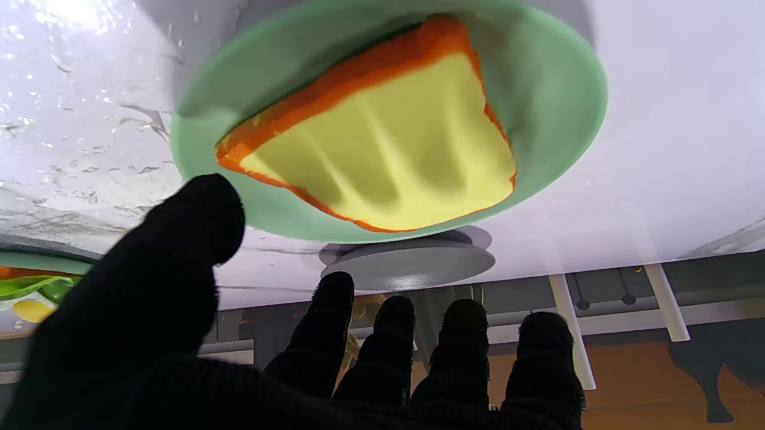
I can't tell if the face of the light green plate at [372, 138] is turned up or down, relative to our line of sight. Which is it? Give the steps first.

Normal (right, down, forward): (0.03, 0.91, -0.42)
Result: down

